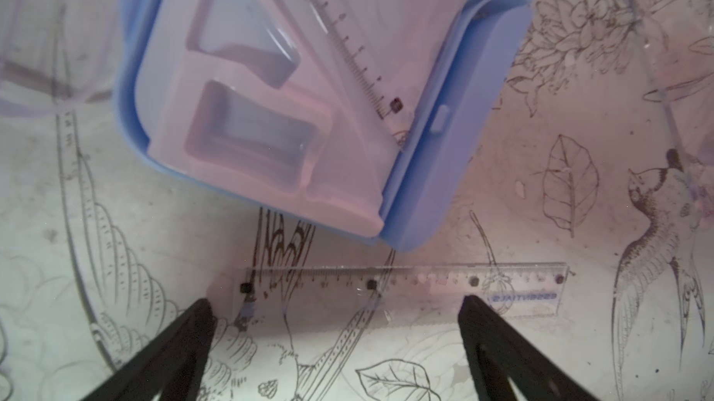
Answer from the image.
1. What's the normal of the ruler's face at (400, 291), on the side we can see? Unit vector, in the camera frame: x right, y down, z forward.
x=0.28, y=0.30, z=-0.91
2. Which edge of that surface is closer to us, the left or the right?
left
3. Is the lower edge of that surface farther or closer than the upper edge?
farther
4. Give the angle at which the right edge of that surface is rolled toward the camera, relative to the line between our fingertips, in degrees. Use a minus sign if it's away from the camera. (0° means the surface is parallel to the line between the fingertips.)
-12
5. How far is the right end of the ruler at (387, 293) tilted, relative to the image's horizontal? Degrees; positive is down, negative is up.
-2
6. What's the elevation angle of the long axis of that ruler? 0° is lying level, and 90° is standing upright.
0°
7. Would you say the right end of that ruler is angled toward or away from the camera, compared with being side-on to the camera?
away
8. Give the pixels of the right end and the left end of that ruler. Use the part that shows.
(574, 286) and (230, 300)
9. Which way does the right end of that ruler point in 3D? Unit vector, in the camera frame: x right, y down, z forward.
x=0.95, y=0.04, z=0.31
